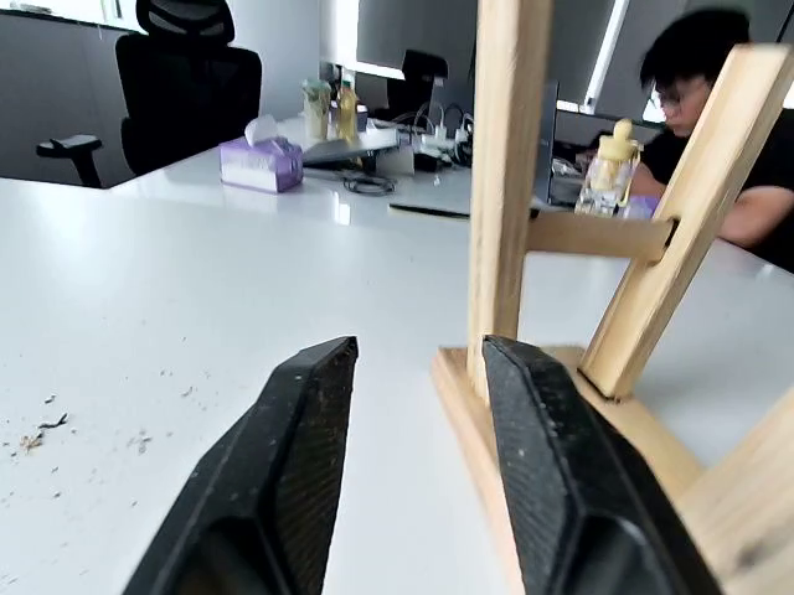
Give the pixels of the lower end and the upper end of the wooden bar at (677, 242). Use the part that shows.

(597, 391) and (773, 43)

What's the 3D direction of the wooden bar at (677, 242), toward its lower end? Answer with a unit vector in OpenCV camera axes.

(-0.22, 0.91, 0.35)

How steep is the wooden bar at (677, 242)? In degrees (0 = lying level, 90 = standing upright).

81 deg

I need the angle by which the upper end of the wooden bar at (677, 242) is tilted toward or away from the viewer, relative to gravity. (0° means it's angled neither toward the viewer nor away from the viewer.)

8 deg away from the viewer

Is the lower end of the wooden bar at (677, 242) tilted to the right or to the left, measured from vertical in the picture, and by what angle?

27 deg to the left

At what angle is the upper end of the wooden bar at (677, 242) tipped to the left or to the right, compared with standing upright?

2 deg to the left

